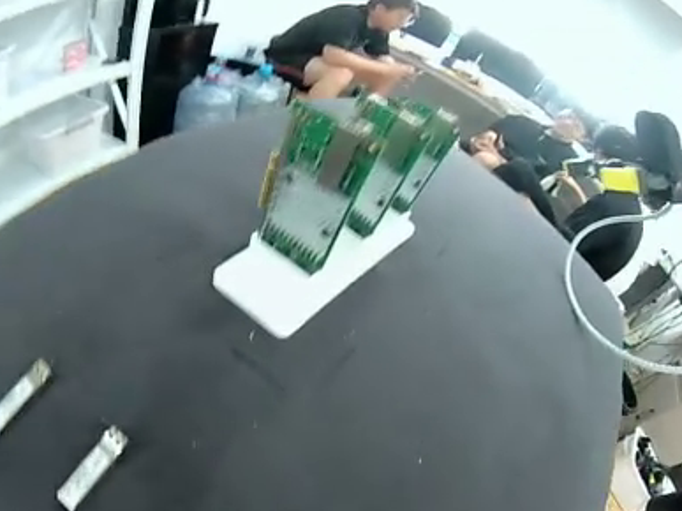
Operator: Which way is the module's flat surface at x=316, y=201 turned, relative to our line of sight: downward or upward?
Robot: down
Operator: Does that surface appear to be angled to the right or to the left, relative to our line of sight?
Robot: left
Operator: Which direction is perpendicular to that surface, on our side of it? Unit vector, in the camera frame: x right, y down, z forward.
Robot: x=-0.50, y=0.43, z=-0.75
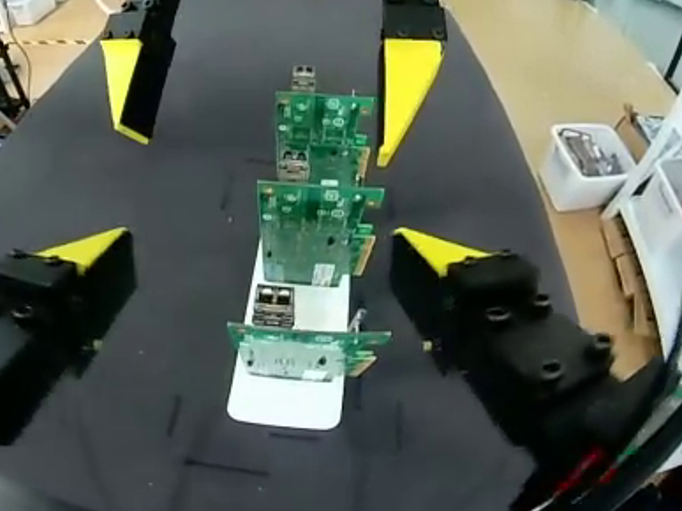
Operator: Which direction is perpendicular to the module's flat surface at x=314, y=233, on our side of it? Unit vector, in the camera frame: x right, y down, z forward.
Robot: x=-0.02, y=0.86, z=-0.51
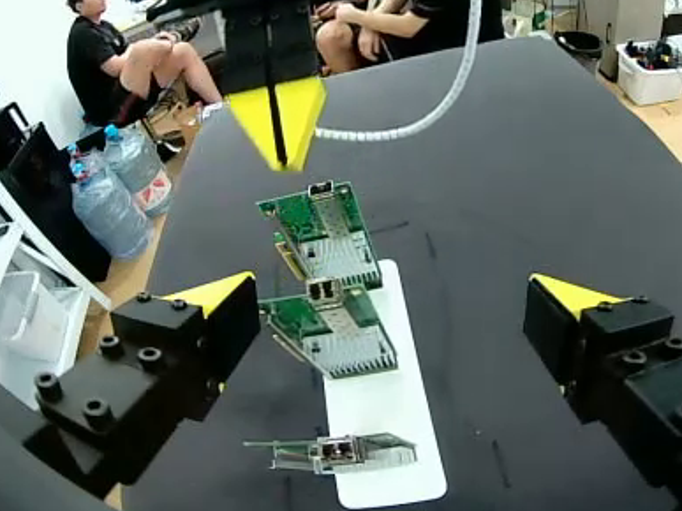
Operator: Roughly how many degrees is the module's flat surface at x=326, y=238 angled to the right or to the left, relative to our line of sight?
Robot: right by 2°
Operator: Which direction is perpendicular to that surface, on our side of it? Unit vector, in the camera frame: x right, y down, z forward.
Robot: x=0.05, y=0.80, z=-0.59
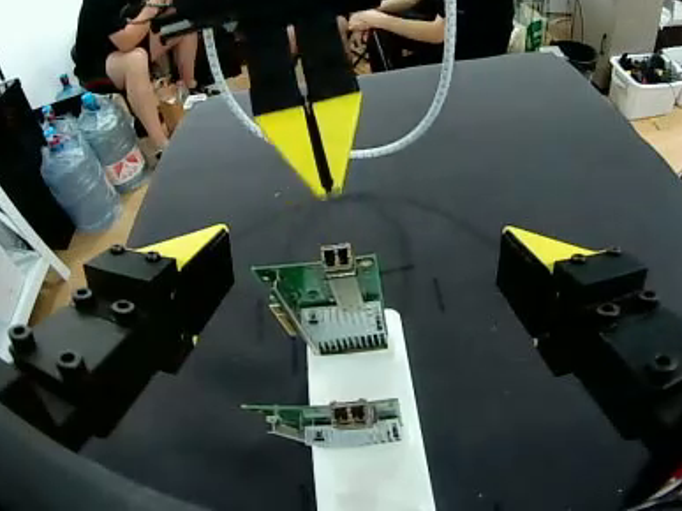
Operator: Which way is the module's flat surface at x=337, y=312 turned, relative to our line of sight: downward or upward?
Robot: down
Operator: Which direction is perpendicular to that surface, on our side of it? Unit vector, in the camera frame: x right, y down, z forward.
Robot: x=0.04, y=0.83, z=-0.56
